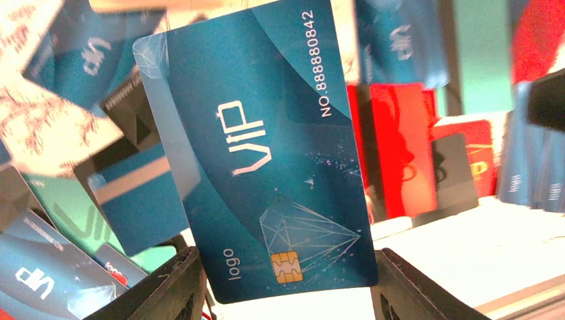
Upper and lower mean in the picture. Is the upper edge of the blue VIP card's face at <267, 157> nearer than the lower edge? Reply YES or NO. YES
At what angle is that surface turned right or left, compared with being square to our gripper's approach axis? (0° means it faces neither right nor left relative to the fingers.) 3° left.
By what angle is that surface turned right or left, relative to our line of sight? 8° left.
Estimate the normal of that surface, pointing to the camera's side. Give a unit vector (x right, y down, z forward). [-0.08, 0.25, -0.97]
